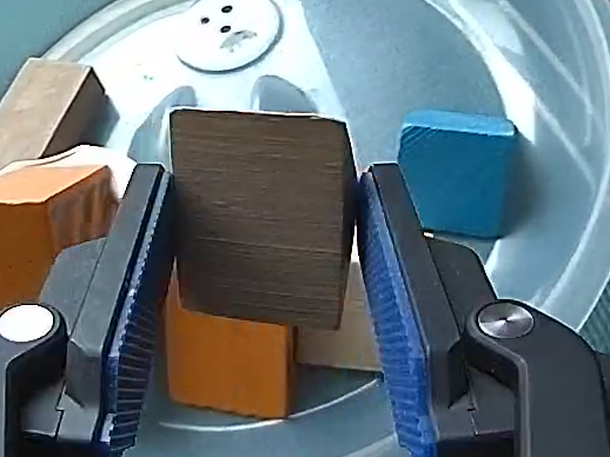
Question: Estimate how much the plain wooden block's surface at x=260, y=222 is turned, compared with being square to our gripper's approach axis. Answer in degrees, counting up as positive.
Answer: 11

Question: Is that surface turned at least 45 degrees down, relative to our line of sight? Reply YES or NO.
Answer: NO

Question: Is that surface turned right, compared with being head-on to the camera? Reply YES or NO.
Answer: NO

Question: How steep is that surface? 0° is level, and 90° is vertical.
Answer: 49 degrees

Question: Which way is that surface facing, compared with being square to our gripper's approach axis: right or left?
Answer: left

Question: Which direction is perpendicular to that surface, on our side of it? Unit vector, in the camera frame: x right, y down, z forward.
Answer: [-0.30, 0.35, -0.89]

